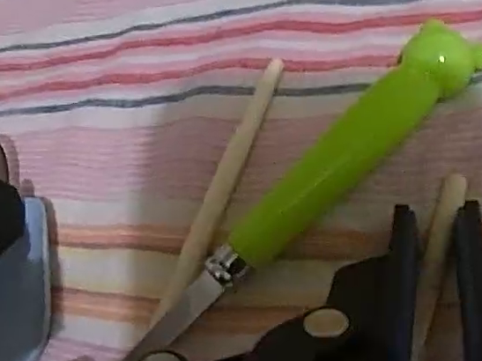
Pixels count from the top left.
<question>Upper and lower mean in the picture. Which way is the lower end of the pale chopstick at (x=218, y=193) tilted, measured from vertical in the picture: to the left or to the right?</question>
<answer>To the left.</answer>
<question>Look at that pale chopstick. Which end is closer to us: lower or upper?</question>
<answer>The lower end.</answer>
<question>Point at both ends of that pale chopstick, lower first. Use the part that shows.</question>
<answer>(x=162, y=328) and (x=281, y=60)</answer>
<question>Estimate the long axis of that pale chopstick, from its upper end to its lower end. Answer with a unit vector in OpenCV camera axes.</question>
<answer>[-0.41, 0.88, -0.23]</answer>
